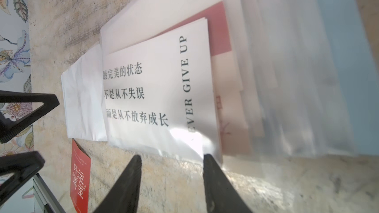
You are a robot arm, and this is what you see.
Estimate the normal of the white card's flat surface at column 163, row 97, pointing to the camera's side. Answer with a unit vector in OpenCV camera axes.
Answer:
x=-0.52, y=0.20, z=-0.83
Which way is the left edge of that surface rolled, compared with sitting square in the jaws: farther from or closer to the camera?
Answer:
Farther.
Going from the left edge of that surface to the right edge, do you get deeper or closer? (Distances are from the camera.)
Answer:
Closer.
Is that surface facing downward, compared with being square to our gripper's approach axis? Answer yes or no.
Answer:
No.
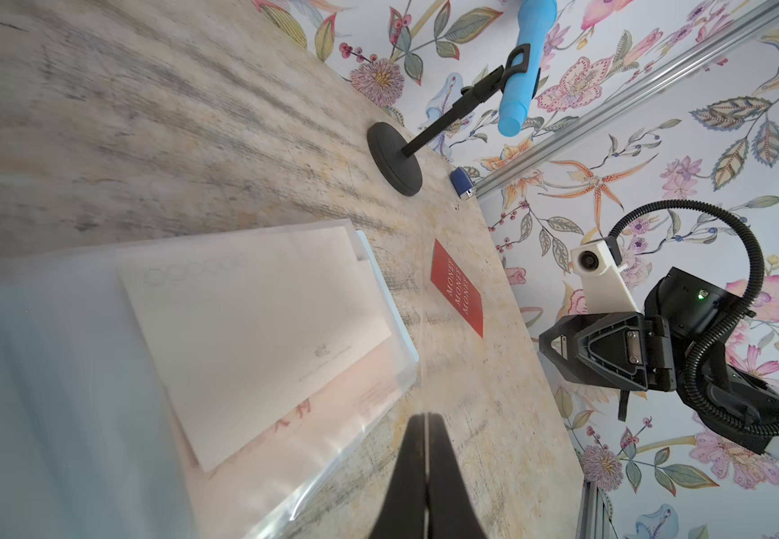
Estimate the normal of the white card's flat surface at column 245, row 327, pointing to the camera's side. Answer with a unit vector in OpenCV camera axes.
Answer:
x=0.72, y=-0.39, z=-0.58
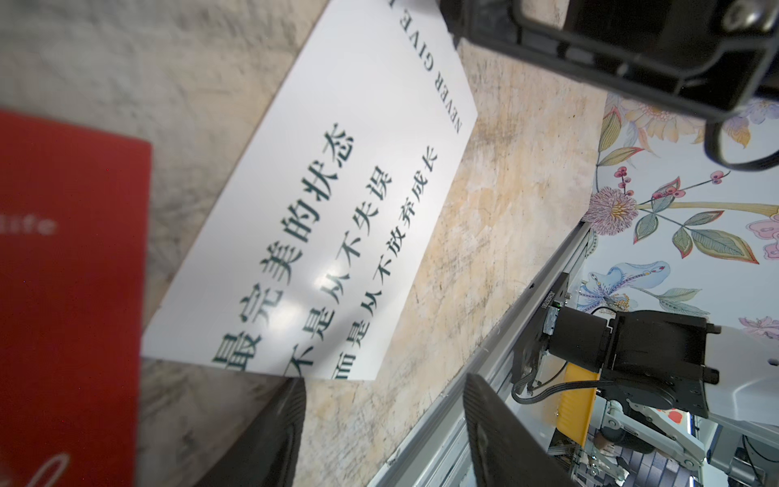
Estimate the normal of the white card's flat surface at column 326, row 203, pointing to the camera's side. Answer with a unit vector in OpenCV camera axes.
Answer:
x=0.72, y=0.21, z=-0.66
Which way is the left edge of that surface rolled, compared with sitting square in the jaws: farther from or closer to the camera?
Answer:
Closer.
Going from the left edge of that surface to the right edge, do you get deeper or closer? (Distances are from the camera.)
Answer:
Deeper.
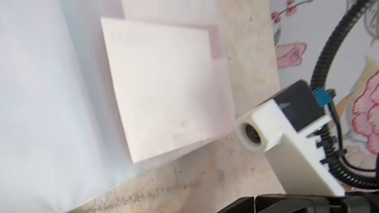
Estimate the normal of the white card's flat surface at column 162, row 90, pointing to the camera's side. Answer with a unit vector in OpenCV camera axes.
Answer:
x=0.84, y=-0.25, z=-0.48
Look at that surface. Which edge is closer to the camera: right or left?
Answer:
Left.
